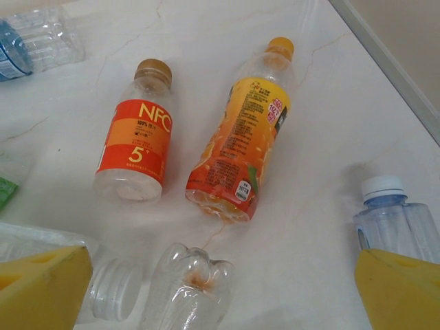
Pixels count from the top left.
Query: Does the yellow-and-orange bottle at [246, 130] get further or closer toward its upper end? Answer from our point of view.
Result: further
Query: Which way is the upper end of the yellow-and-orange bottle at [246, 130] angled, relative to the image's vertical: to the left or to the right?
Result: to the right
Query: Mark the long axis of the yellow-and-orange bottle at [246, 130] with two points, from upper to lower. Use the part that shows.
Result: [285, 38] and [211, 215]
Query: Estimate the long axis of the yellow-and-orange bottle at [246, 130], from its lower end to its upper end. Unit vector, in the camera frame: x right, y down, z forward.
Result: (0.37, -0.84, 0.40)
